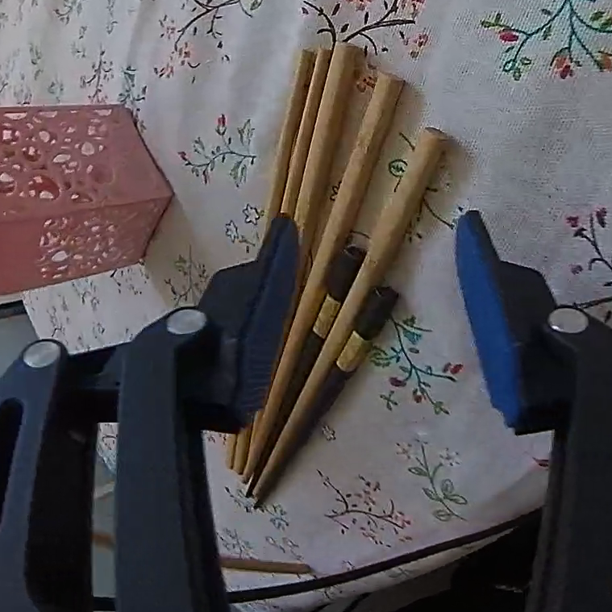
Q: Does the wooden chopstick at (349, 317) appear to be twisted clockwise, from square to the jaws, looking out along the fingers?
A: yes
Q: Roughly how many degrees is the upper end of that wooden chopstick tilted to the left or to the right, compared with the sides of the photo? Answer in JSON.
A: {"direction": "right", "degrees": 26}
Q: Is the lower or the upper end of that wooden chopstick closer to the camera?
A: the upper end
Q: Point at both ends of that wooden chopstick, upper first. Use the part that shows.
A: (437, 130) and (255, 496)
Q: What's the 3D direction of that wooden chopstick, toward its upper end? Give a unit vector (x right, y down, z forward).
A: x=0.30, y=-0.72, z=-0.63
